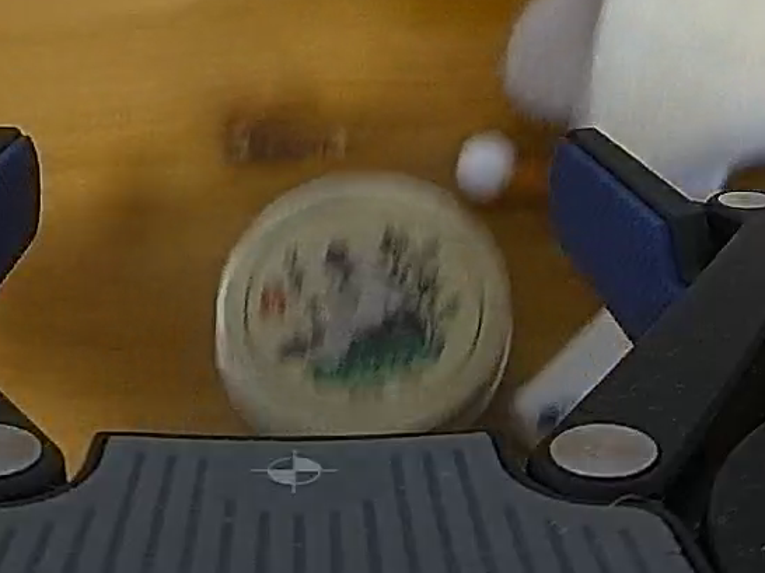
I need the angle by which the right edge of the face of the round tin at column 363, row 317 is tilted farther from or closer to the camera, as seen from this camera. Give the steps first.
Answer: Normal (right, down, forward): x=0.00, y=-0.38, z=-0.92
Result: closer to the camera by 1°
